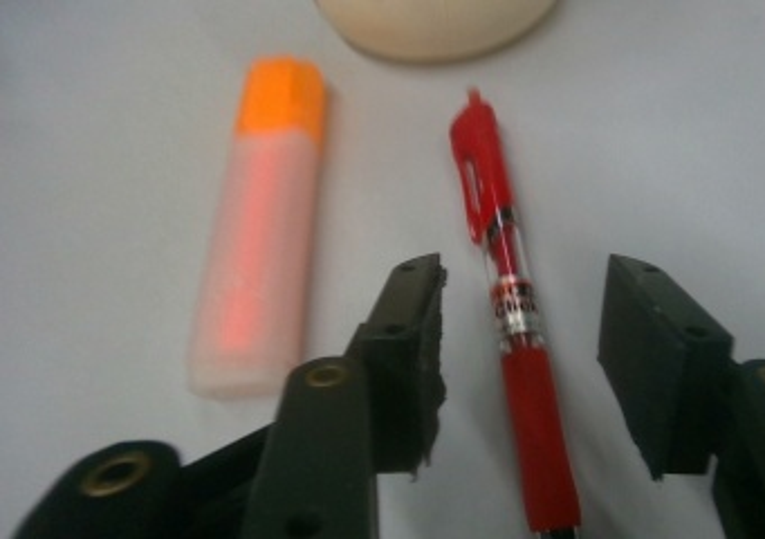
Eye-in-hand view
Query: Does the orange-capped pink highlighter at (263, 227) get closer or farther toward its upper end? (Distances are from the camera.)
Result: farther
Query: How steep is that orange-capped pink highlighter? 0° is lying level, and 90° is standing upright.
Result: 2°
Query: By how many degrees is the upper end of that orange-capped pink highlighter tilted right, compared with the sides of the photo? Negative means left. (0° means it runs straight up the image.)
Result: 9
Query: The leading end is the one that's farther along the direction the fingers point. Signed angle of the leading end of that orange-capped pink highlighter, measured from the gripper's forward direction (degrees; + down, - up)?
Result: -44
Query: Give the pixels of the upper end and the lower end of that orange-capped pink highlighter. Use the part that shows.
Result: (290, 57) and (237, 396)
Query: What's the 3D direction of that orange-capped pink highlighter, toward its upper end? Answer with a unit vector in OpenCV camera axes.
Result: [0.02, -0.88, 0.47]
